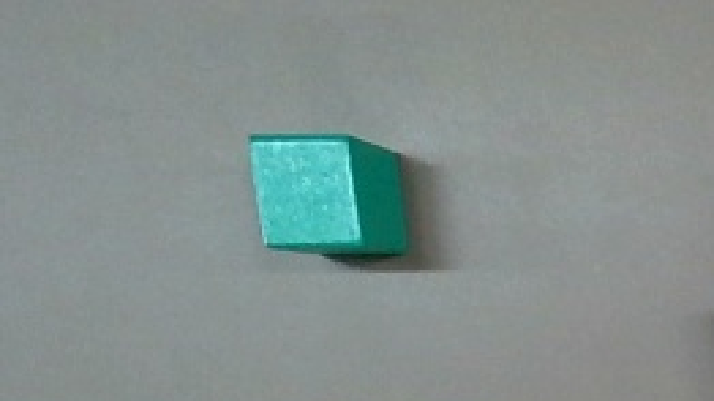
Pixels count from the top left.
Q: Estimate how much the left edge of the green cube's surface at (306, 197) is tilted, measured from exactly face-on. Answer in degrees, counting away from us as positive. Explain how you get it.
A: Normal (right, down, forward): x=-0.42, y=-0.06, z=-0.91
Result: 27
